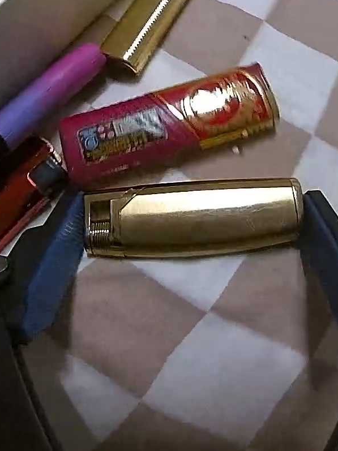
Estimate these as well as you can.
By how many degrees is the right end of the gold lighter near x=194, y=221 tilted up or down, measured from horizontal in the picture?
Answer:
4° up
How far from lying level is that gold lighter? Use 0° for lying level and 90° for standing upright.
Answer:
2°
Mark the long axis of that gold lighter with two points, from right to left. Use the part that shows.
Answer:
x=304, y=208 and x=83, y=225
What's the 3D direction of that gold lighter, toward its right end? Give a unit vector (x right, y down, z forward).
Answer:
[1.00, -0.07, -0.05]
